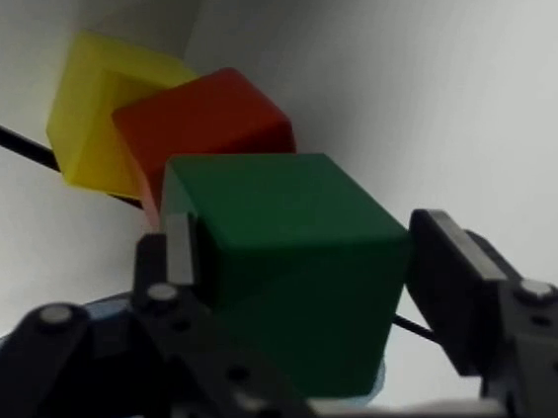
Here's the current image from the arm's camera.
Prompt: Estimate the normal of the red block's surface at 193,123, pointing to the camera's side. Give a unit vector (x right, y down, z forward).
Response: [-0.19, -0.73, -0.66]

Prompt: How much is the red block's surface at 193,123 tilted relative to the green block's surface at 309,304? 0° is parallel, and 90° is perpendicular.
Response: 82°

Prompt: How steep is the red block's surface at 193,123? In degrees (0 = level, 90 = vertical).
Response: 88°

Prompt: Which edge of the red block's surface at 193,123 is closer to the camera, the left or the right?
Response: right

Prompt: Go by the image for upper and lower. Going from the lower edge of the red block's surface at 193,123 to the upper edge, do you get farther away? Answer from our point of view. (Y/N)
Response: Y

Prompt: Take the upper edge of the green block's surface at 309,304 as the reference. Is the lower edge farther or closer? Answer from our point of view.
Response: farther

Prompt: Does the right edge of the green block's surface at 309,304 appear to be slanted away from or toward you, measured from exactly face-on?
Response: away

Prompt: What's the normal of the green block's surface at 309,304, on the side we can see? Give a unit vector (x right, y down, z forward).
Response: [0.31, 0.47, -0.83]

